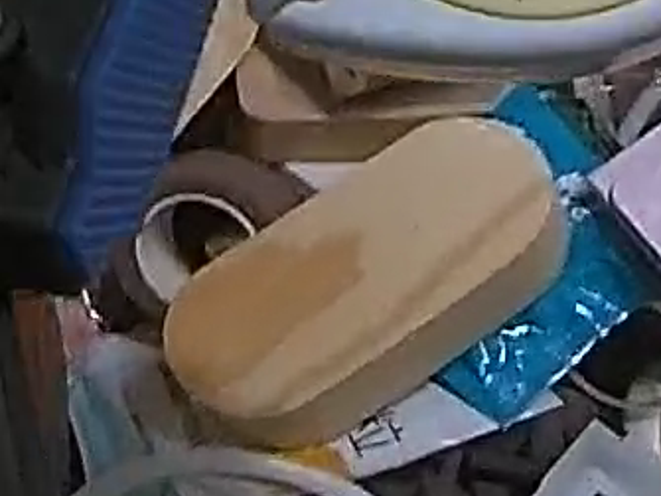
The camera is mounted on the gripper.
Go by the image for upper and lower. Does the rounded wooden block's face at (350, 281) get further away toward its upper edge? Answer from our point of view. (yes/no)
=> yes
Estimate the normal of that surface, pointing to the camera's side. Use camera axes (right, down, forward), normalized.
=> x=-0.23, y=-0.37, z=-0.90
